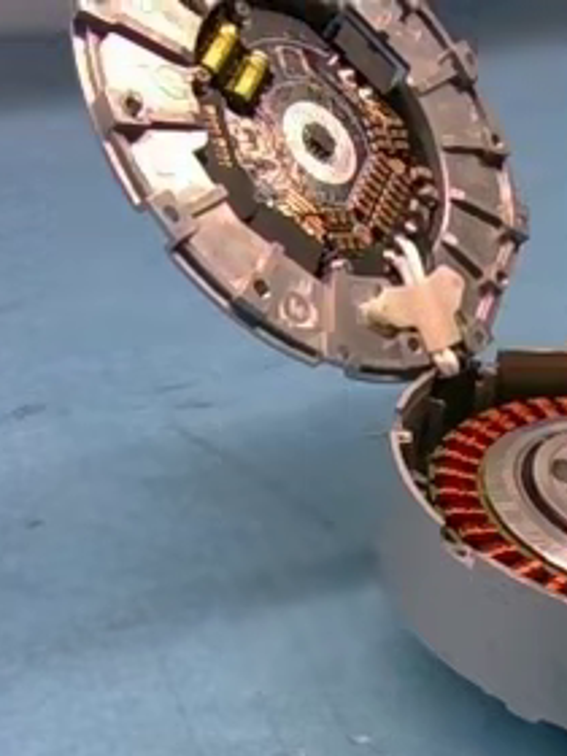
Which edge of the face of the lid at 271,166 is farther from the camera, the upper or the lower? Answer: the upper edge
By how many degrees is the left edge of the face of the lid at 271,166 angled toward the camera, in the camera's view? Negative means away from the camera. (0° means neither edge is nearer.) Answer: 36
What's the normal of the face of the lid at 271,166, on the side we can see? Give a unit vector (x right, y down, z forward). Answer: x=0.56, y=-0.19, z=-0.81
